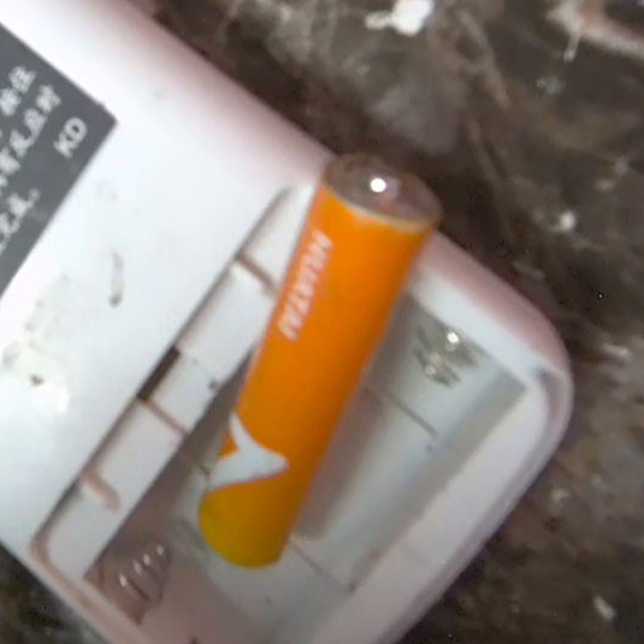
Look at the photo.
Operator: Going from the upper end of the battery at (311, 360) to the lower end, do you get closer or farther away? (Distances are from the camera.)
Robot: farther away
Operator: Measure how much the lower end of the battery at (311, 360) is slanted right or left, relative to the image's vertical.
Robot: 22° left
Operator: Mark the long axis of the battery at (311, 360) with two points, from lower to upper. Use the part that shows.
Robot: (229, 562) and (391, 164)
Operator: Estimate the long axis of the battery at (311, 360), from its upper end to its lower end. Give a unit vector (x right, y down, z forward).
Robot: (-0.35, 0.81, 0.47)
